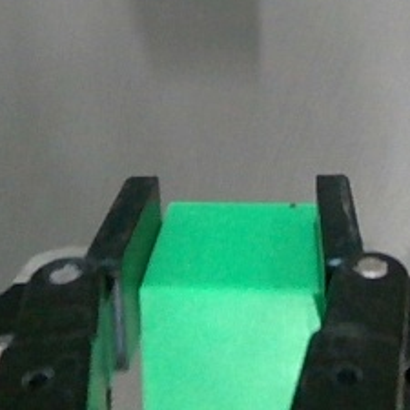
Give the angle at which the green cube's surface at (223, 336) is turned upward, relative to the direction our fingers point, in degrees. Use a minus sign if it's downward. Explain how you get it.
Normal (right, down, forward): (-0.17, 0.40, -0.90)
Fingers: (0.10, -0.38, 0.92)
Result: -1
